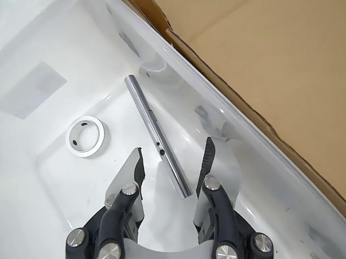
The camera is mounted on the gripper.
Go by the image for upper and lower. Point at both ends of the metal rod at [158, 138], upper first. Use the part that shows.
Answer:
[128, 75] and [186, 197]
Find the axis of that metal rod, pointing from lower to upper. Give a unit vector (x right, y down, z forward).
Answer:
(-0.43, -0.85, 0.32)
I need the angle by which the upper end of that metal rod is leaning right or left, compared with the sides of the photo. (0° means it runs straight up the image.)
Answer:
Left by 25 deg.
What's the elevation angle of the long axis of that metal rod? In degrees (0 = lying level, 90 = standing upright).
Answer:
0 deg.
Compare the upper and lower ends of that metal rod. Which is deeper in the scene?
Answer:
Upper.
